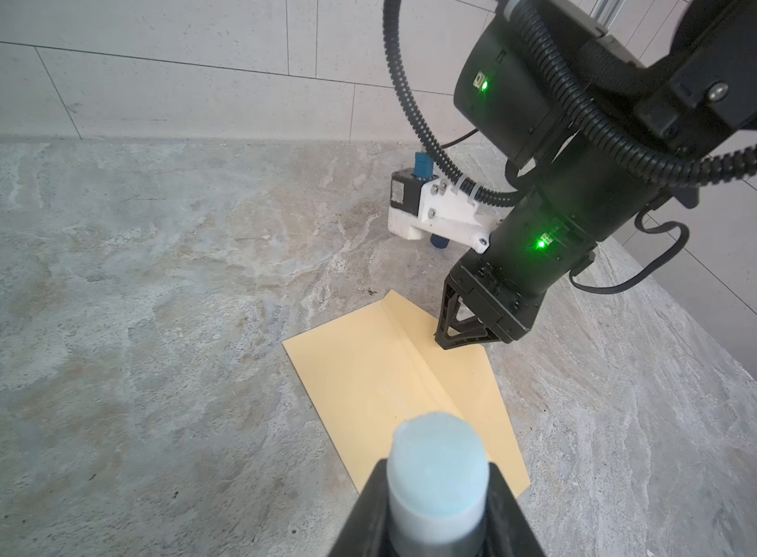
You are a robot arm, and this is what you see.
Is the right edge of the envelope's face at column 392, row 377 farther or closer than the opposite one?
Farther

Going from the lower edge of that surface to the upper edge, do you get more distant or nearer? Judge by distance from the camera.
More distant

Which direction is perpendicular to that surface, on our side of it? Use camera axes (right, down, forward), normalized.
x=0.19, y=-0.64, z=-0.75

